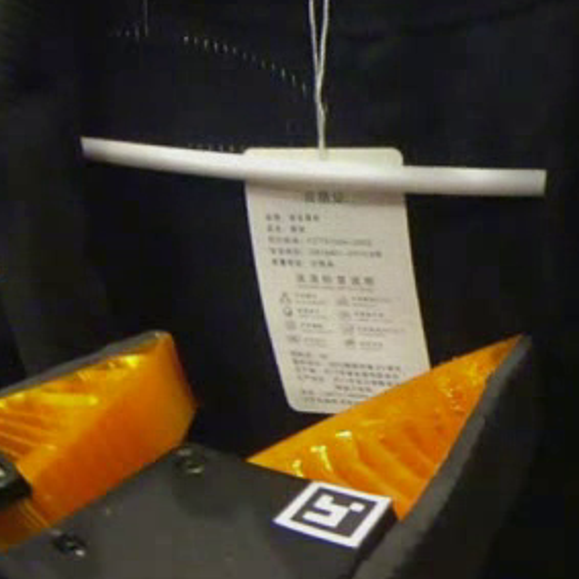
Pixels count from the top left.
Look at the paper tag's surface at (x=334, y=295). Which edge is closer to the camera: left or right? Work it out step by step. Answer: Normal (right, down, forward): (-0.37, 0.32, -0.87)
Result: right
